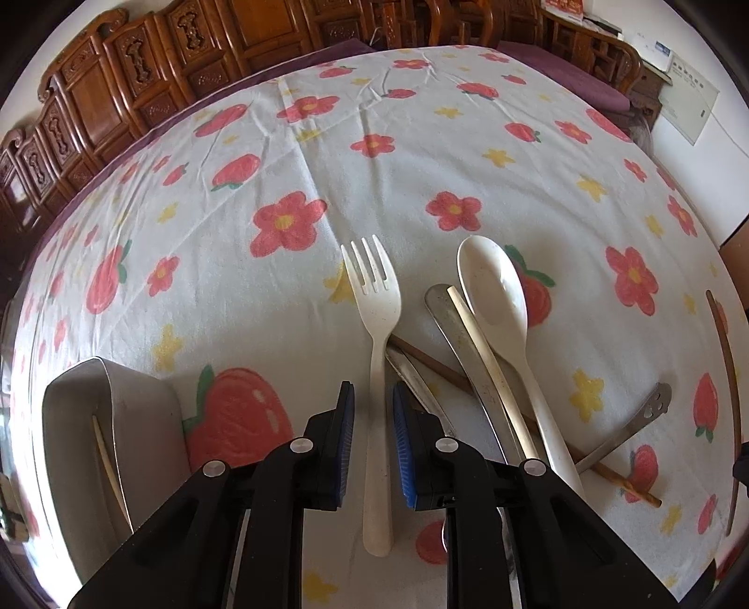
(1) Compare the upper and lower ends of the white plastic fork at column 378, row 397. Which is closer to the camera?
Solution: the lower end
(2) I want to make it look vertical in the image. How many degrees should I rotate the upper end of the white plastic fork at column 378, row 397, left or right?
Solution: 0°
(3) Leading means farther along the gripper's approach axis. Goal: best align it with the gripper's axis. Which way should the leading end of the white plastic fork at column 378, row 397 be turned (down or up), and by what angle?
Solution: turn it down by 53°
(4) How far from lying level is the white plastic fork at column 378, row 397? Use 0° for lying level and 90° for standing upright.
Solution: 1°
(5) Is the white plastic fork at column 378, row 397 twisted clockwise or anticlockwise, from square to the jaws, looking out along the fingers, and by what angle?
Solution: 0°
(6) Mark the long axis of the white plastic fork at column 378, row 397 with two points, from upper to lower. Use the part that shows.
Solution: column 378, row 234 and column 377, row 556
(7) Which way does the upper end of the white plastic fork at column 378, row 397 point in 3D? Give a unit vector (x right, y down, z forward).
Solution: x=0.00, y=-0.91, z=0.41
